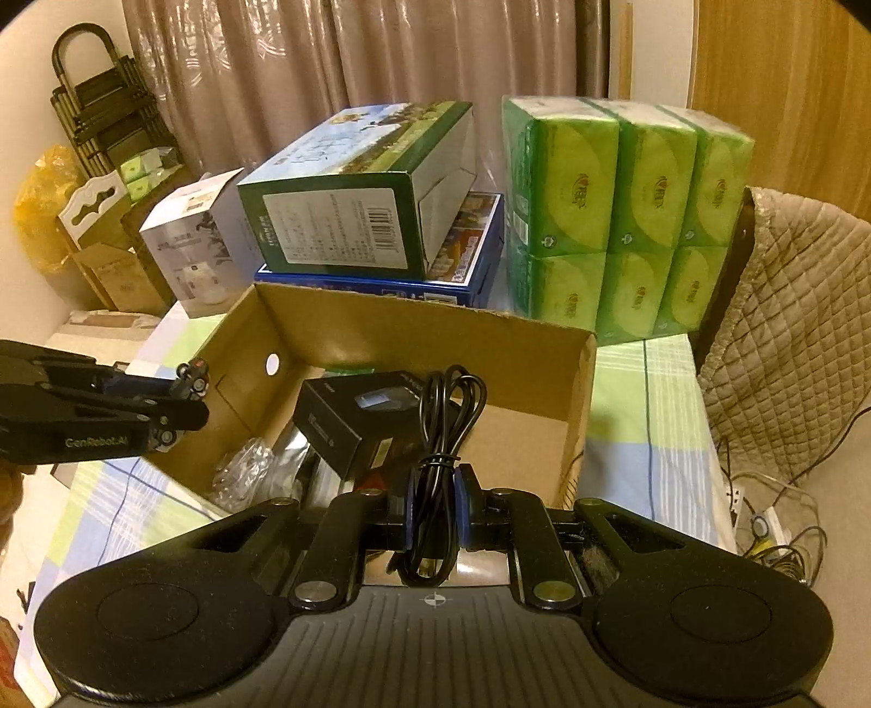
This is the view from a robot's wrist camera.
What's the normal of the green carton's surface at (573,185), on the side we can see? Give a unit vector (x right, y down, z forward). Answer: (0.06, 0.71, -0.71)
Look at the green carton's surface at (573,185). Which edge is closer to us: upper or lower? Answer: Upper
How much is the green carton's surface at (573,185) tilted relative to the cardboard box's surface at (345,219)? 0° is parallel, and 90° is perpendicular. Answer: 20 degrees
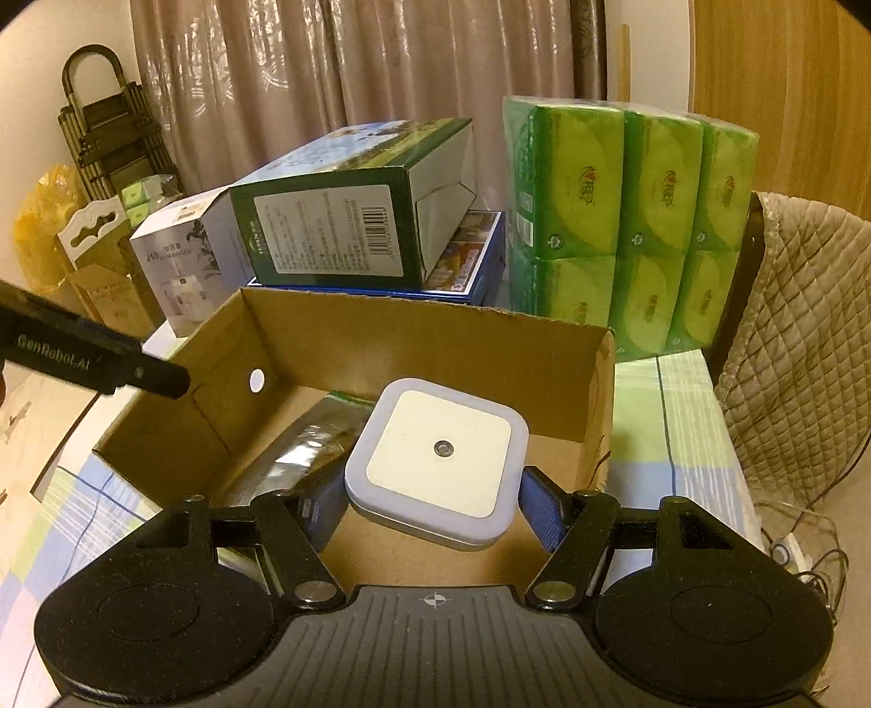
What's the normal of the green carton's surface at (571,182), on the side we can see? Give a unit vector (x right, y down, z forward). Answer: (0.06, 0.62, -0.79)
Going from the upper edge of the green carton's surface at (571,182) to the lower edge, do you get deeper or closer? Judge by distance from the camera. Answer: Deeper
